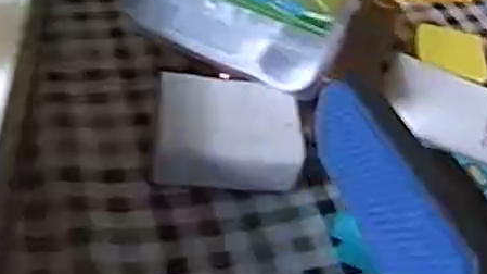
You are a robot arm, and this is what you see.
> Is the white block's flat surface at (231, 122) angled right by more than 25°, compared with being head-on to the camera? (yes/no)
No.
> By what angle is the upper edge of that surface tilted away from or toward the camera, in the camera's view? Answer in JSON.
{"direction": "away", "degrees": 38}
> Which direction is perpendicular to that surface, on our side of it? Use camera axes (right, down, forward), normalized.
[0.21, -0.58, -0.78]
